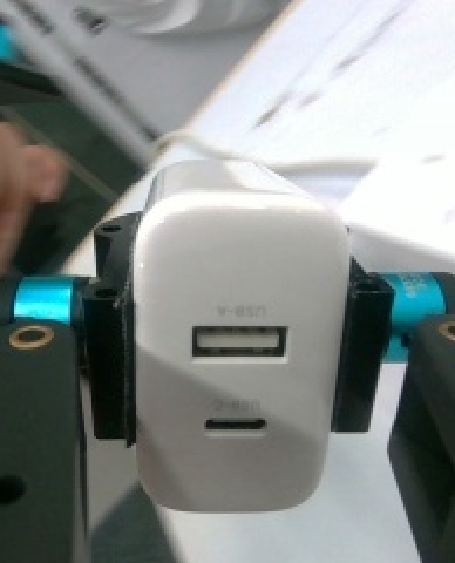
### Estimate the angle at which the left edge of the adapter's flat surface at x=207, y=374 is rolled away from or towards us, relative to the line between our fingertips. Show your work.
Normal (right, down, forward): x=0.08, y=0.31, z=-0.95
Line between the fingertips: x=0.99, y=0.01, z=0.11
Result: away from us by 1 degree

